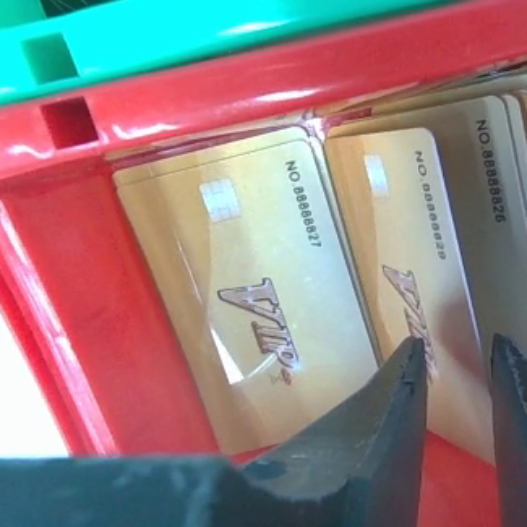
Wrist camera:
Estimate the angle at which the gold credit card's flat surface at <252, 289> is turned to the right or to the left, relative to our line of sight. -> 12° to the left
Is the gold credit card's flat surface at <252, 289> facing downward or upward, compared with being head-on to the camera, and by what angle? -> 17° downward
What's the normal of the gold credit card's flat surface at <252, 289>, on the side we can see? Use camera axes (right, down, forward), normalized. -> [-0.18, 0.25, -0.95]
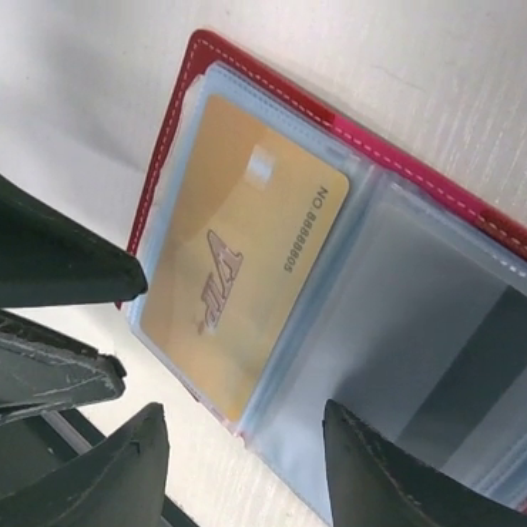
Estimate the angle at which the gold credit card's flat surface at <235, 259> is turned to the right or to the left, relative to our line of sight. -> 42° to the left
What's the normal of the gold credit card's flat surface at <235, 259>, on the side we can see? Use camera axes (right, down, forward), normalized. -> [-0.63, 0.09, -0.77]
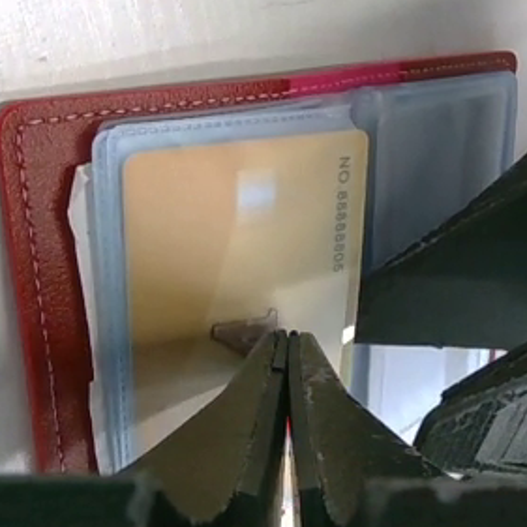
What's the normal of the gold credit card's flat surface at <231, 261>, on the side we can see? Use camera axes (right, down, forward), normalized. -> [0.63, 0.24, -0.74]
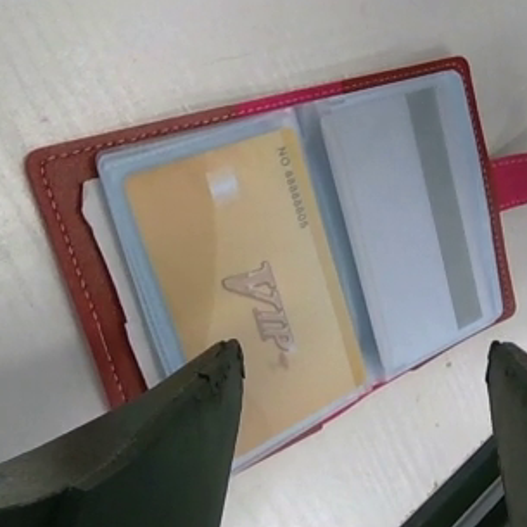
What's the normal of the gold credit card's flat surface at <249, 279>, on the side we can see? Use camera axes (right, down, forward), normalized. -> [0.49, 0.05, -0.87]
